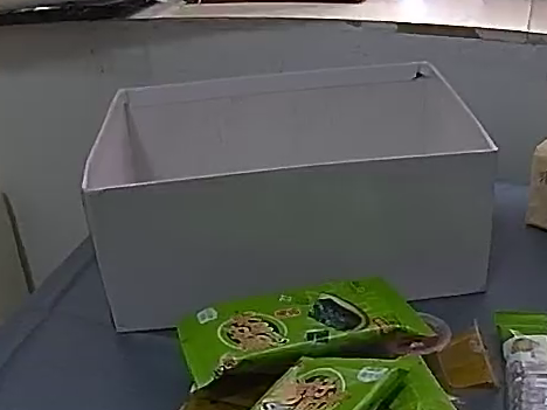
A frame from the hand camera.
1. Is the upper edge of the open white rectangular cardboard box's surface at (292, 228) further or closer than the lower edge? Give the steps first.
Normal (right, down, forward): [0.06, 0.47, -0.88]
Result: closer
